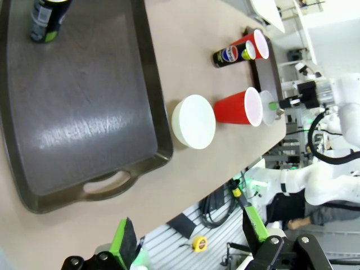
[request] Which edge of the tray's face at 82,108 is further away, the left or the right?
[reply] the right edge
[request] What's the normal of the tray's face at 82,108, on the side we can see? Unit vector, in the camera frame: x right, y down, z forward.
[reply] x=0.70, y=-0.05, z=-0.71
